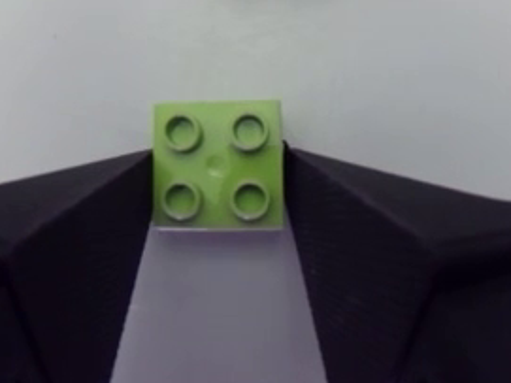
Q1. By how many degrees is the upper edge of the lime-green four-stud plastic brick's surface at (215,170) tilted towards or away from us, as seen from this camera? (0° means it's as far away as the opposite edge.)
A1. towards by 1°

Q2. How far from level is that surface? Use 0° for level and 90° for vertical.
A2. 4°

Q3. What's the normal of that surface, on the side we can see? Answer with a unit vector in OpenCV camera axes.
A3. x=0.02, y=0.07, z=-1.00

